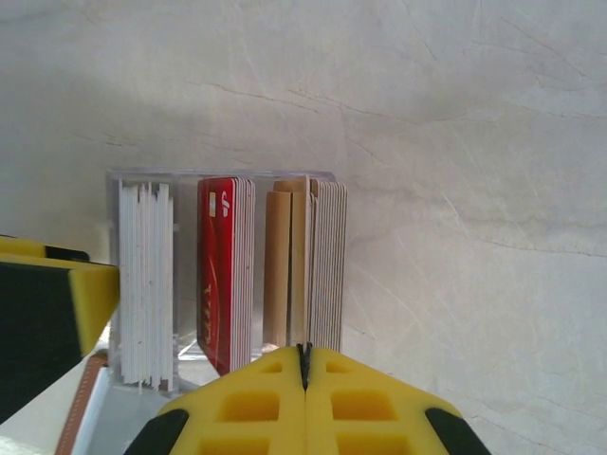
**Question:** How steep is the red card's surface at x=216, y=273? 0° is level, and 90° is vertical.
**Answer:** 56°.

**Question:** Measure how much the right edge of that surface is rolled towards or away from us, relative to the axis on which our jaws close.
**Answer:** Towards us by 56°.

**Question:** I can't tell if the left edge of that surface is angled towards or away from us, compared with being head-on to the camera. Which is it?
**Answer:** Away from us.

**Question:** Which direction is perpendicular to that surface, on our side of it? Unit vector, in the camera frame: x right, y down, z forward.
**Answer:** x=-0.83, y=0.02, z=-0.56

